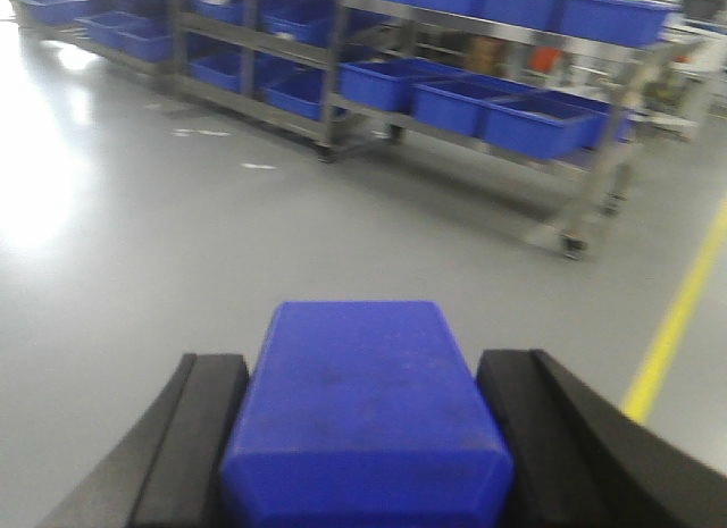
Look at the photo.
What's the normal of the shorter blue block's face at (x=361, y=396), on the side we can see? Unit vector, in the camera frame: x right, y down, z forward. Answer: (0.05, -0.90, -0.43)
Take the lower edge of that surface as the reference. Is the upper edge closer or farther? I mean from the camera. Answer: farther
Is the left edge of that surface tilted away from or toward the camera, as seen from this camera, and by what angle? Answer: 4° toward
